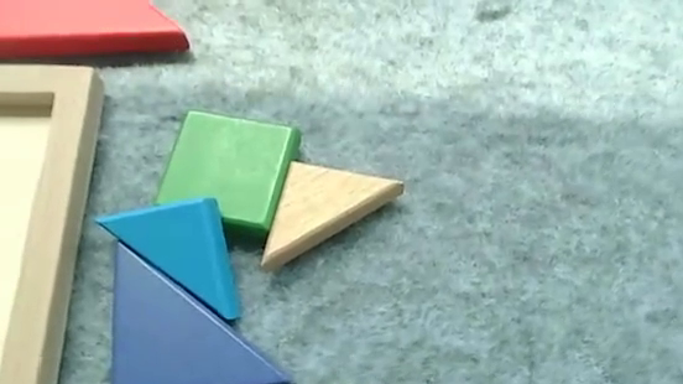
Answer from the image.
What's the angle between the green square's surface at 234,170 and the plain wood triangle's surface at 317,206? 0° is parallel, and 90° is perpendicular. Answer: 5 degrees.
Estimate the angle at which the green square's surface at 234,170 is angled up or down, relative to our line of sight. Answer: 31 degrees up.
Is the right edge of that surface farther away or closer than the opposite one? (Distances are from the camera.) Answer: Closer.
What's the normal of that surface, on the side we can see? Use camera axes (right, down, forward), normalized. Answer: [-0.12, -0.47, -0.87]
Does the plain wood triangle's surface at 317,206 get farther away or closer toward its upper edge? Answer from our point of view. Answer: Farther away.
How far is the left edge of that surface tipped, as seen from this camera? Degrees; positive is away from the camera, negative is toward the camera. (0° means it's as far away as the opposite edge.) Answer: 5
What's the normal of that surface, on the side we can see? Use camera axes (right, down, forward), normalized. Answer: [-0.04, -0.44, -0.90]
